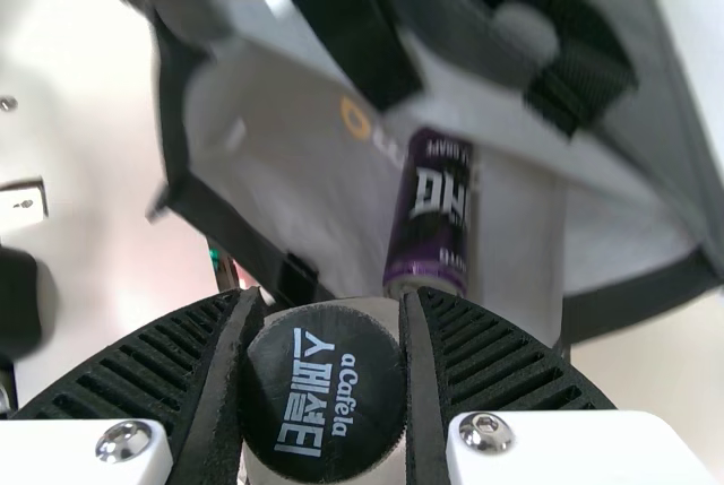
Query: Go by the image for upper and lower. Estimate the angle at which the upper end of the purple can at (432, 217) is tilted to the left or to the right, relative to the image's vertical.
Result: 5° right
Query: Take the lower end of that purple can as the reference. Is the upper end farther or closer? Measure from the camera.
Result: farther
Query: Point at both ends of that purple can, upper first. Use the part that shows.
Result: (439, 129) and (425, 301)
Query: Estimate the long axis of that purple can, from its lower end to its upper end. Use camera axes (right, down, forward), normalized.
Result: (0.15, -0.79, 0.60)
